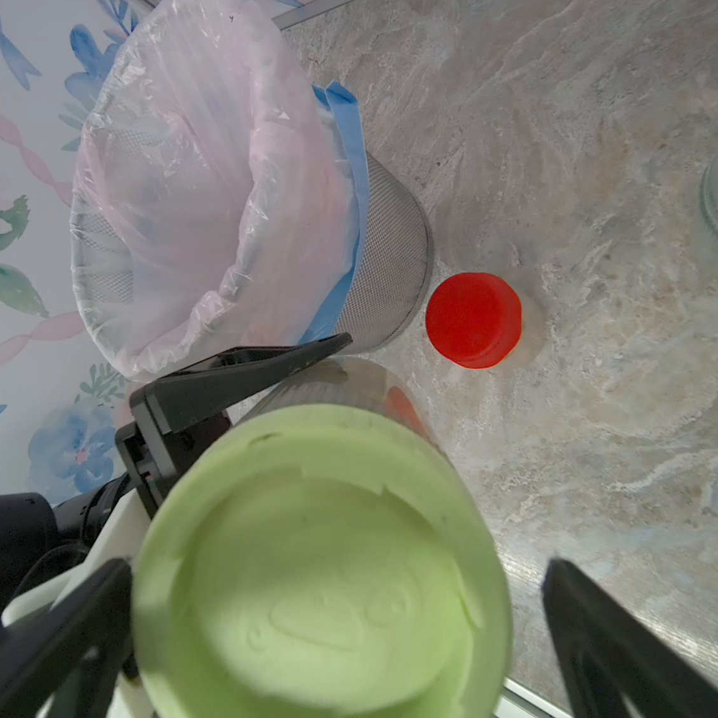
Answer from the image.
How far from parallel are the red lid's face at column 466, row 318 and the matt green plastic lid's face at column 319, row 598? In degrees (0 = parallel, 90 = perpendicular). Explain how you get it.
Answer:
Normal (right, down, forward): x=-0.53, y=0.02, z=-0.85
Other normal: x=-0.03, y=0.15, z=-0.99
Result: 31°
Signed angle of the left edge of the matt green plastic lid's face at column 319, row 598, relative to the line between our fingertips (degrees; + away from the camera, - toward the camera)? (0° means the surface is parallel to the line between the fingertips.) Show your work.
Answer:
Normal (right, down, forward): x=-0.03, y=0.15, z=-0.99
Line between the fingertips: x=1.00, y=0.01, z=0.03
Result: 3
